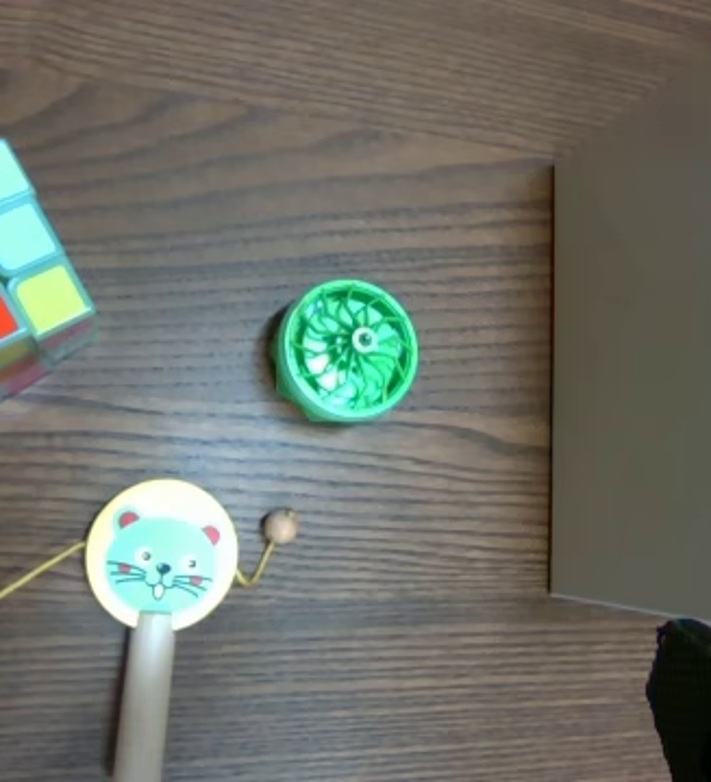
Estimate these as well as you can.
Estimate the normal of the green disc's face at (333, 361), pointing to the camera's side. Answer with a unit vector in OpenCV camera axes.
[0.32, -0.15, -0.93]
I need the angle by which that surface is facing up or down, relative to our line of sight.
11° up.
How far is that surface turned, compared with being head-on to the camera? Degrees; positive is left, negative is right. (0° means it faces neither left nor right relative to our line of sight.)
-17
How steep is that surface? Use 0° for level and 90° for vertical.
2°.
